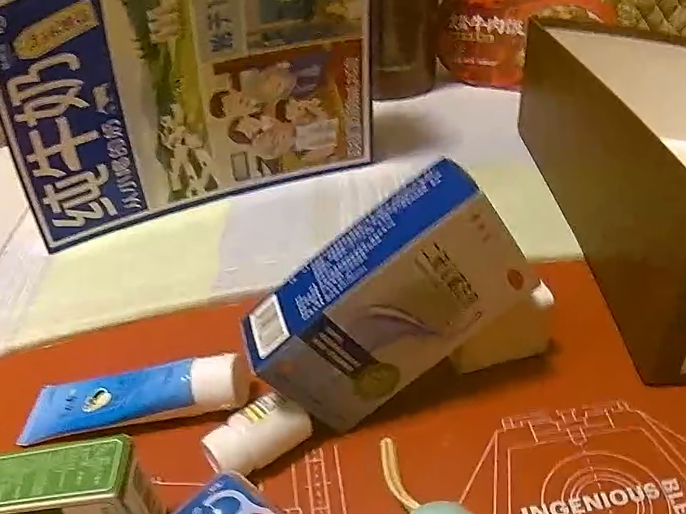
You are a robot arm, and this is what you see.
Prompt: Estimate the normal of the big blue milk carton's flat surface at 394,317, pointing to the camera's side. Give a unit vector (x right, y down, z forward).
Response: x=0.26, y=0.48, z=-0.84

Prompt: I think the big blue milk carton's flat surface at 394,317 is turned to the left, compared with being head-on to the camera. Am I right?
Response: No.

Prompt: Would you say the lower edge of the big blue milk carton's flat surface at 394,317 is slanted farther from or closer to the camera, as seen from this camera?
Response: Farther.

